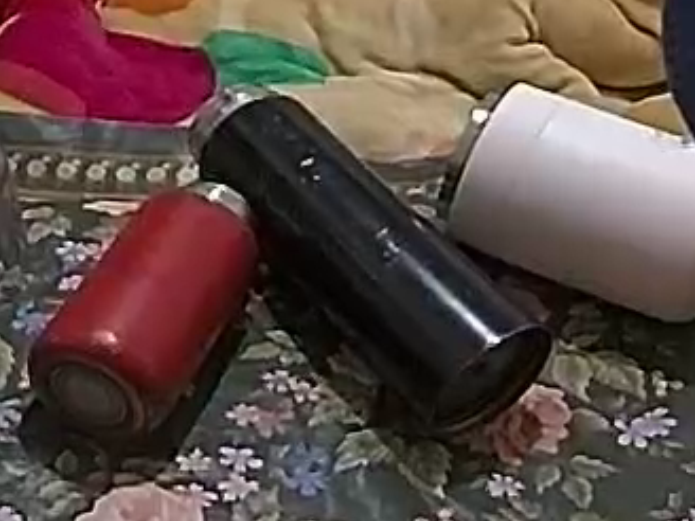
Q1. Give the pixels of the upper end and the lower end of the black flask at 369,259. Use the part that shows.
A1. 235,106 and 506,407

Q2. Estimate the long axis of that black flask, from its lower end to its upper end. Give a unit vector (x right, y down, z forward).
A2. x=-0.54, y=-0.65, z=0.53

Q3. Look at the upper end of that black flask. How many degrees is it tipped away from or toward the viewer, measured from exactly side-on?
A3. 33° away from the viewer

